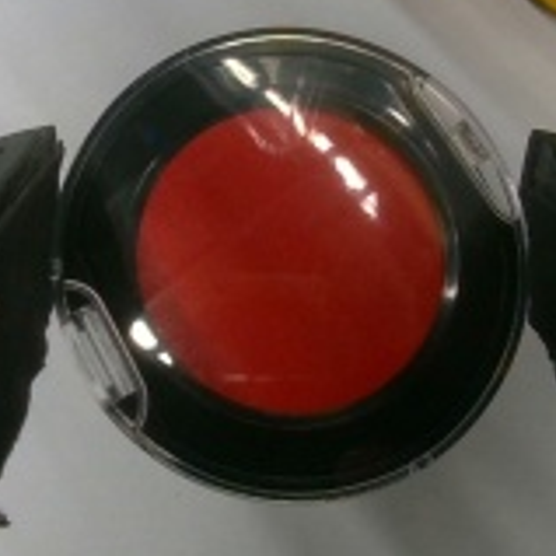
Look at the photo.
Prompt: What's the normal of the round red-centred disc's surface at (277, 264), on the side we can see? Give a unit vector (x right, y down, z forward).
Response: [0.05, -0.15, -0.99]

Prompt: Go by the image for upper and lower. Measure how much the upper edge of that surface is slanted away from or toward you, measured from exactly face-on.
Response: 10° away

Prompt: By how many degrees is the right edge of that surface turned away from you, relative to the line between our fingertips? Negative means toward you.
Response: -2

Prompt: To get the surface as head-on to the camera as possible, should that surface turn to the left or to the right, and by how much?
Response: Turn it 3° left

